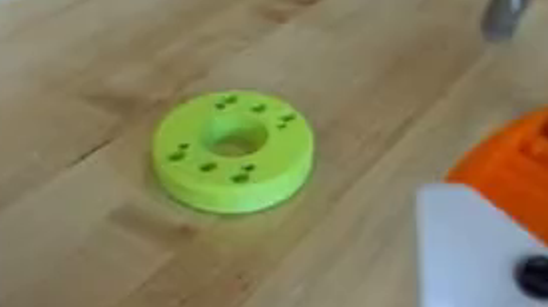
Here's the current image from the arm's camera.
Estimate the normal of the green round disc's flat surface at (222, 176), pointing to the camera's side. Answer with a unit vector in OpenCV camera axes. (-0.03, -0.74, -0.67)
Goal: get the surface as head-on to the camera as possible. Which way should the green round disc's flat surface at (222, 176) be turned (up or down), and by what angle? Turn it 46 deg down
